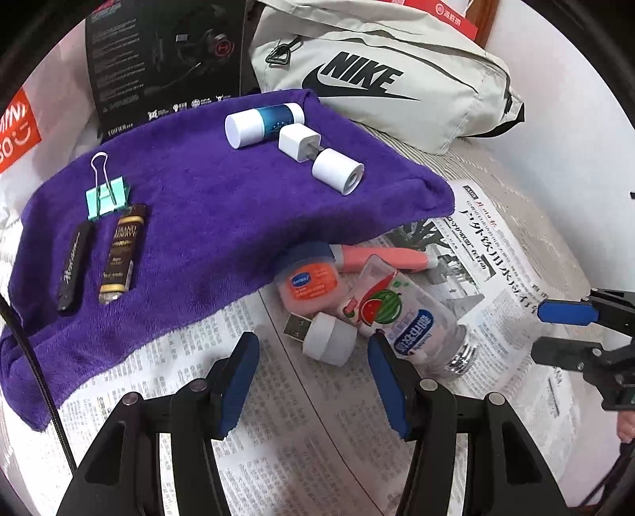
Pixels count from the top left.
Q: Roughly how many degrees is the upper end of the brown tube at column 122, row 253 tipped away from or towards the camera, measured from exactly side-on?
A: 34 degrees away from the camera
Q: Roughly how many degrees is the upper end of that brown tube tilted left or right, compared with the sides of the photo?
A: 15 degrees right
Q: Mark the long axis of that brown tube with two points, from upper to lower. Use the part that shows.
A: column 138, row 202 and column 111, row 306
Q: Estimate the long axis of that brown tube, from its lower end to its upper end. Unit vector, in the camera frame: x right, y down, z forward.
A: [-0.20, -0.82, 0.53]
